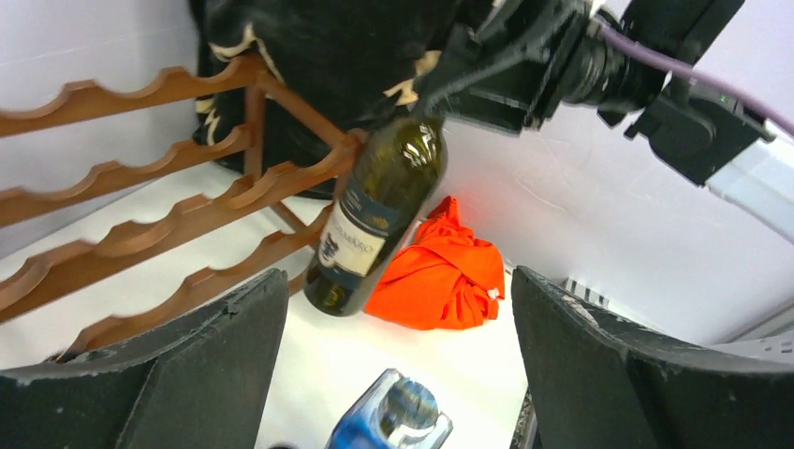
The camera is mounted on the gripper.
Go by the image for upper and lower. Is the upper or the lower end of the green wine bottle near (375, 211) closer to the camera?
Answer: The upper end
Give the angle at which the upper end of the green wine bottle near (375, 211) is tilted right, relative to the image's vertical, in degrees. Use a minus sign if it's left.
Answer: 28
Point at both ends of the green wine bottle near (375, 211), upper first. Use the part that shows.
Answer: (429, 112) and (322, 311)
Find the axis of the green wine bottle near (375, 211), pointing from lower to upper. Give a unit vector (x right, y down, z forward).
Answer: (0.44, -0.76, -0.48)
